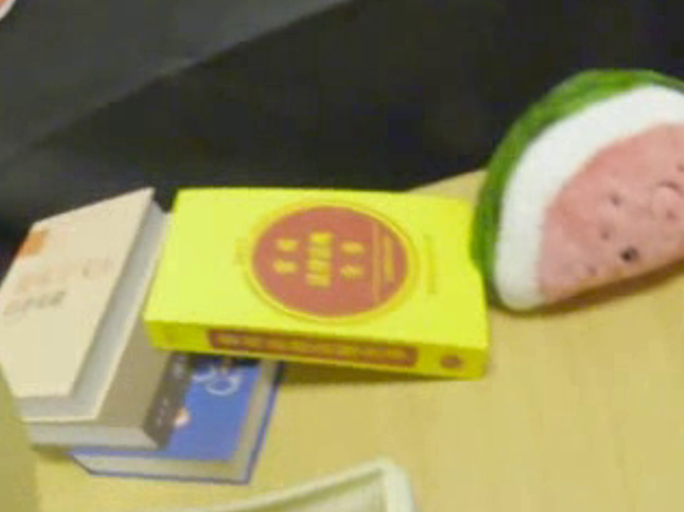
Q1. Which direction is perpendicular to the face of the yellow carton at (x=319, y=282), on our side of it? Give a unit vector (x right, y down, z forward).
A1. (-0.01, -0.68, -0.74)

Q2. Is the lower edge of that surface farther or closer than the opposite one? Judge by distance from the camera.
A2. closer

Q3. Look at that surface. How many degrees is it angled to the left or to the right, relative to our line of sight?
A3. 2° to the left

